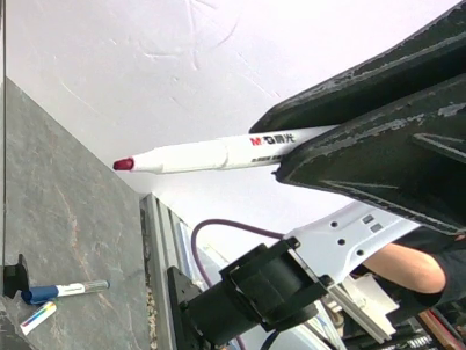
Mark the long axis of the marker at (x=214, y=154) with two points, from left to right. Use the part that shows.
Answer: (x=113, y=168) and (x=333, y=138)
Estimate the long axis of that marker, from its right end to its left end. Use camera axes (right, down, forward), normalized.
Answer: (-0.82, 0.11, -0.56)
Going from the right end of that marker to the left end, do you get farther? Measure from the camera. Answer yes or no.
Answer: No.
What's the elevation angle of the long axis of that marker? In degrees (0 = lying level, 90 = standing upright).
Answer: 38°.
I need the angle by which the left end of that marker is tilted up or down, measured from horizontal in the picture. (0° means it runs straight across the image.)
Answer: 8° down.
